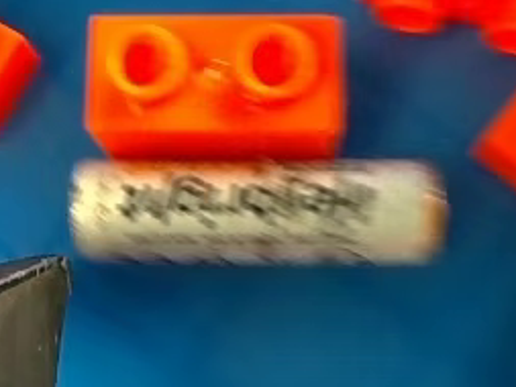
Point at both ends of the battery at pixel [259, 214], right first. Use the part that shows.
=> [447, 217] and [70, 212]
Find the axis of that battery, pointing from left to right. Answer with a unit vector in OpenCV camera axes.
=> x=1.00, y=0.01, z=0.01
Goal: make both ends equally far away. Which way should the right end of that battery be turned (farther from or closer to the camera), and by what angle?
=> Turn it 1 deg closer to the camera.
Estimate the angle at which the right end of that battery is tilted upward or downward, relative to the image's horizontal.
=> 1 deg down.
